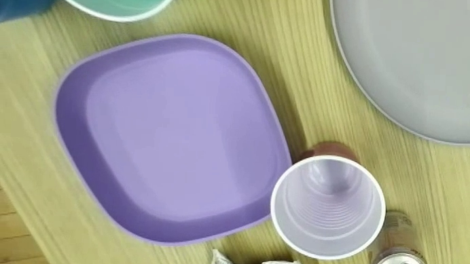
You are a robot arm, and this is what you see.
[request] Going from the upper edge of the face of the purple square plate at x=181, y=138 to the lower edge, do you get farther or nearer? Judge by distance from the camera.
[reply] Farther
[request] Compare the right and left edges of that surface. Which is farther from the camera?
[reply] The left edge
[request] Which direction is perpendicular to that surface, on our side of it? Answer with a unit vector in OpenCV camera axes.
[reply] x=-0.19, y=0.22, z=-0.96
